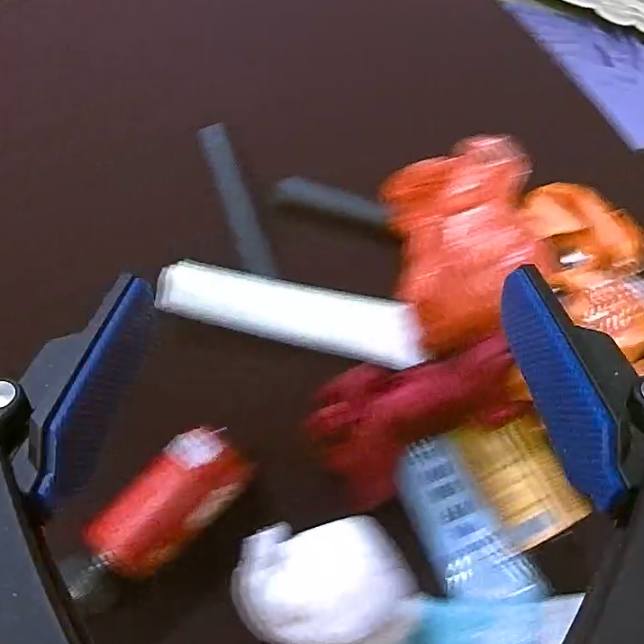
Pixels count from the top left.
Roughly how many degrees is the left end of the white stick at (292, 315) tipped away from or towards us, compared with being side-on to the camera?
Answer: towards by 3°
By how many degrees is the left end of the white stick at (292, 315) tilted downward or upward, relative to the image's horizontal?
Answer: up by 13°
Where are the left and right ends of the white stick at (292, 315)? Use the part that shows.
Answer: (158, 280) and (429, 343)
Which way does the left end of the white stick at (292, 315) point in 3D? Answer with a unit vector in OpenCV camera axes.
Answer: (-0.97, -0.22, -0.10)
